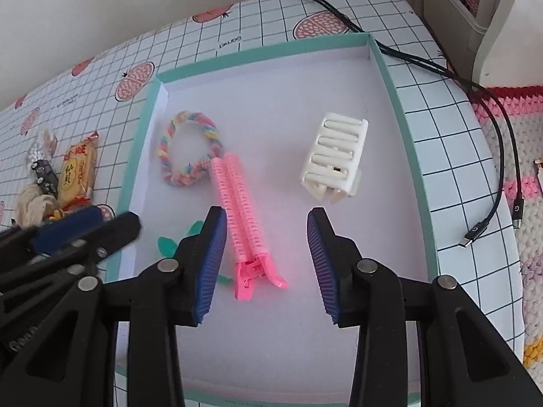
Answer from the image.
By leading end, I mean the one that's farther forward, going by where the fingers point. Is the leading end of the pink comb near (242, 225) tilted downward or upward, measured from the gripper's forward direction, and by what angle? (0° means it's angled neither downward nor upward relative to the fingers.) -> 39° up
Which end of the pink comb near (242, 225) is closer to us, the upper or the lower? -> lower
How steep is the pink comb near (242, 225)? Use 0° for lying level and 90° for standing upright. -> 1°
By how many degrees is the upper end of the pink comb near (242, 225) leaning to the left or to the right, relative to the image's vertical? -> 15° left
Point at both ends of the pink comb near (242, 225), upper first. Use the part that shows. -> (223, 153) and (262, 296)
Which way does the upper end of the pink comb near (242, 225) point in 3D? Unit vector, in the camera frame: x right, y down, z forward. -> x=-0.29, y=-0.88, z=0.37
